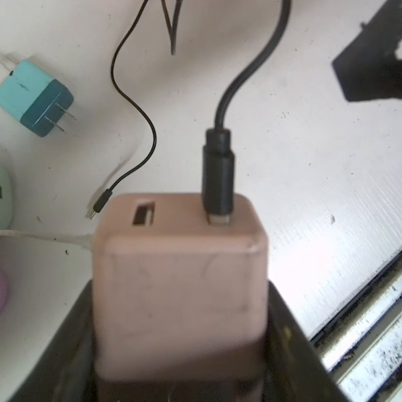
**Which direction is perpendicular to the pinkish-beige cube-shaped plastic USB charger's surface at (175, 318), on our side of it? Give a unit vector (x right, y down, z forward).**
[0.09, 0.34, -0.94]

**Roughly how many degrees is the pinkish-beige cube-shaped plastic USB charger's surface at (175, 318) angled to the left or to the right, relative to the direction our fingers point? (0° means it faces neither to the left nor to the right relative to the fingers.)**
1° to the right

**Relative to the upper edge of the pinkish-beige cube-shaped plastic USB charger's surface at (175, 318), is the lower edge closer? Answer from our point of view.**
no

